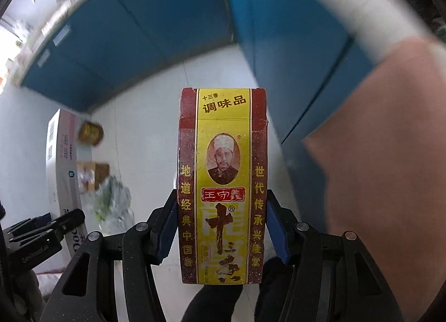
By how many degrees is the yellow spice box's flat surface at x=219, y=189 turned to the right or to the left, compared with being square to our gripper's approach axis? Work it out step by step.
Normal (right, down, forward): (0.01, -0.03, -1.00)
Fingers: (-0.01, -0.32, 0.95)
Result: 0°
